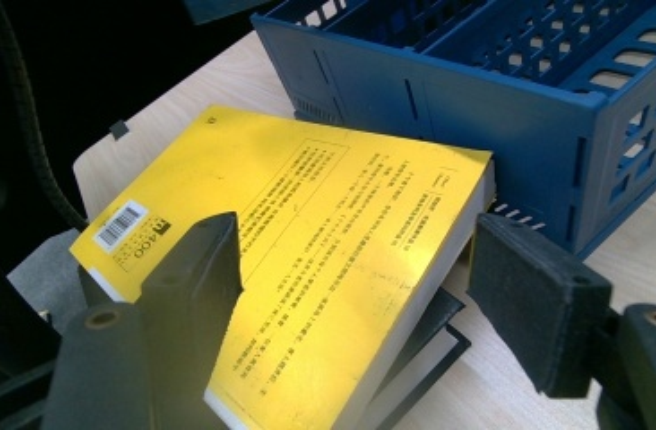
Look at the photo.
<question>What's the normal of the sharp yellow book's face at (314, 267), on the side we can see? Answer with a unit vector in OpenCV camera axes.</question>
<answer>x=-0.36, y=-0.58, z=-0.73</answer>
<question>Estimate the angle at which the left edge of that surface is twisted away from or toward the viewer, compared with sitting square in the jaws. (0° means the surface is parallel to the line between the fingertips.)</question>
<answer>away by 23 degrees</answer>
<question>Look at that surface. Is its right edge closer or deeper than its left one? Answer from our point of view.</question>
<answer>closer</answer>
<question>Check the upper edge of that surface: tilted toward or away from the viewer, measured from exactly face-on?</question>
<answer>away</answer>
